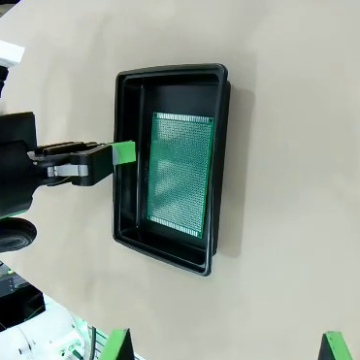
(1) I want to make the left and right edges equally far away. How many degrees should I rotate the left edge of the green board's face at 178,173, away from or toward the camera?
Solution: Turn it 42° toward the camera
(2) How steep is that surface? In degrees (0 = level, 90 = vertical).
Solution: 0°
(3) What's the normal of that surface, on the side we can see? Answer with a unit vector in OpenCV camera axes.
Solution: [-0.67, 0.10, -0.74]
